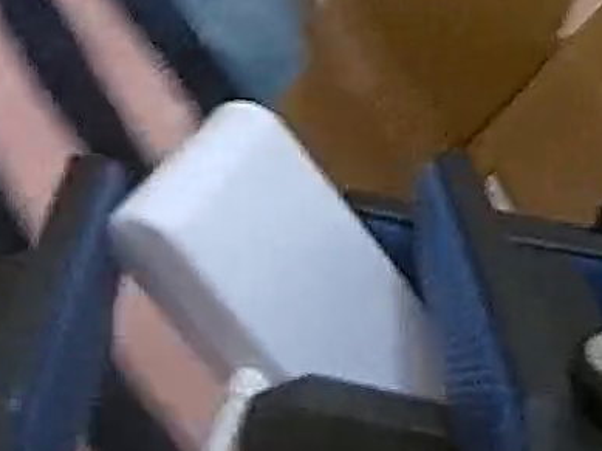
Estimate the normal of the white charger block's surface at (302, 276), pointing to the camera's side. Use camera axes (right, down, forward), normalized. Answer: [0.55, -0.28, -0.79]
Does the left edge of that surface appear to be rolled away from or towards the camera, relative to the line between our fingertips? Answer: towards
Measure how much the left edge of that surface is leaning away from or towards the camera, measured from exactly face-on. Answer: towards by 35 degrees
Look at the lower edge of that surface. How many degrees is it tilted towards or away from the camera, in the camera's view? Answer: towards by 17 degrees
